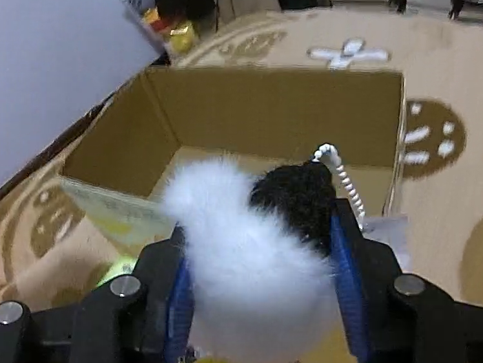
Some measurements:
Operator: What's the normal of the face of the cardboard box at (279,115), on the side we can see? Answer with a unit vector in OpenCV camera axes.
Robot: x=-0.36, y=0.76, z=-0.55
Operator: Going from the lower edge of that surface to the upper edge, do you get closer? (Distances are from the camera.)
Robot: yep
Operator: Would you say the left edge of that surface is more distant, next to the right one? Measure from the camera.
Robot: yep
